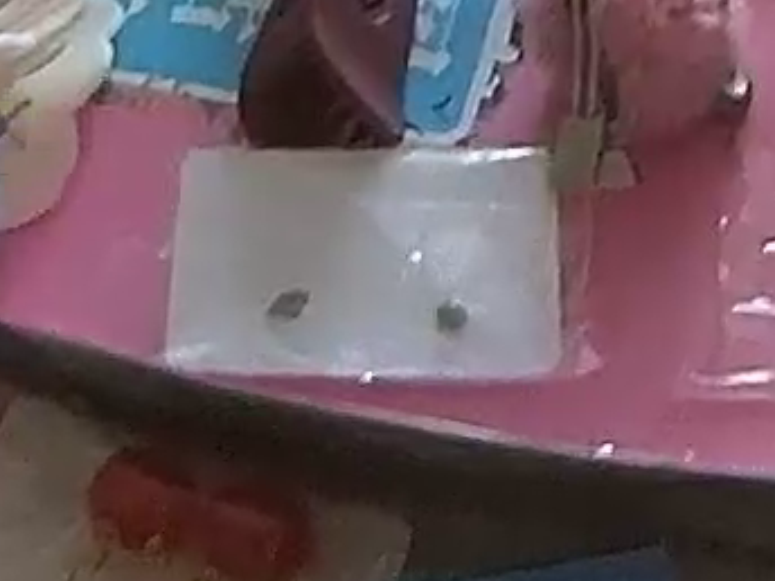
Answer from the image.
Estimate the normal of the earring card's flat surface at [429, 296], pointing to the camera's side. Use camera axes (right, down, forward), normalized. x=0.00, y=-0.20, z=-0.98
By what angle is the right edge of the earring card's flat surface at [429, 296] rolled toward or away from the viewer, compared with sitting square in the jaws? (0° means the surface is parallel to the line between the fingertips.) 1 degree away from the viewer
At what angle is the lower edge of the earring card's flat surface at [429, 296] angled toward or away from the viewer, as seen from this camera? 11 degrees toward the viewer
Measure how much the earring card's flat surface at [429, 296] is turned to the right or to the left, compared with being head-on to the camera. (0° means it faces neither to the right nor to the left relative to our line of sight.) 1 degree to the right
